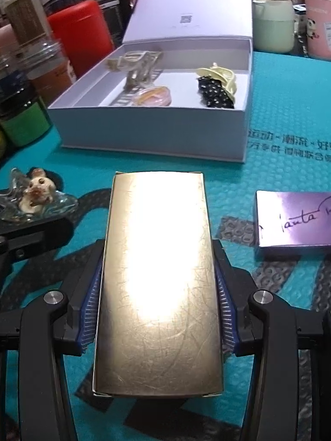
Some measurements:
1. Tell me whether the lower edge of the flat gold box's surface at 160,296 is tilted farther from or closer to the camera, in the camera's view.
closer
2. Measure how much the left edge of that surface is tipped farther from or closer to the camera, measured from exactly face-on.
3 degrees farther
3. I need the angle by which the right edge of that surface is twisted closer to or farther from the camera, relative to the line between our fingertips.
3 degrees closer
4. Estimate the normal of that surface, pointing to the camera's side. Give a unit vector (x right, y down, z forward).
x=-0.03, y=-0.53, z=-0.85
